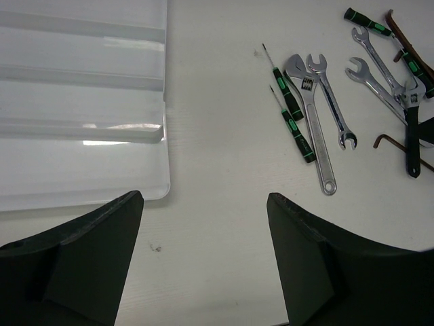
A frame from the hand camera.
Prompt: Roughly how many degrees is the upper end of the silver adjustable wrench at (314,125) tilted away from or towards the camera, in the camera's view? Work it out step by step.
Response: Ends: upper (297,53); lower (330,195)
Axis, lower to upper (right, down, forward): x=-0.20, y=-0.98, z=0.07
Result: Away by 8°

